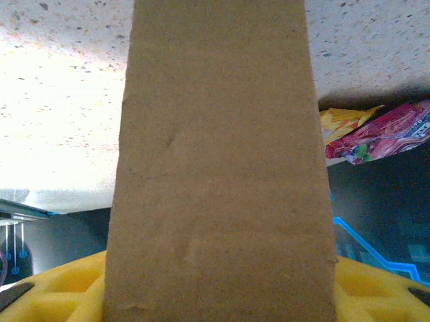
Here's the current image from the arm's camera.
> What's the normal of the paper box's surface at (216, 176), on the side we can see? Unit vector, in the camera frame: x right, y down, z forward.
(-0.03, -0.18, -0.98)
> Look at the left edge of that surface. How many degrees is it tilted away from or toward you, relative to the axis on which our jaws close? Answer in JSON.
{"direction": "away", "degrees": 1}
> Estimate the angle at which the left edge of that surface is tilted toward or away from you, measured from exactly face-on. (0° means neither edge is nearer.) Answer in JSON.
{"direction": "away", "degrees": 2}
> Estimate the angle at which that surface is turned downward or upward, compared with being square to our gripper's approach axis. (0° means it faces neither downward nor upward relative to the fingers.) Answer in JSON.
{"direction": "up", "degrees": 37}
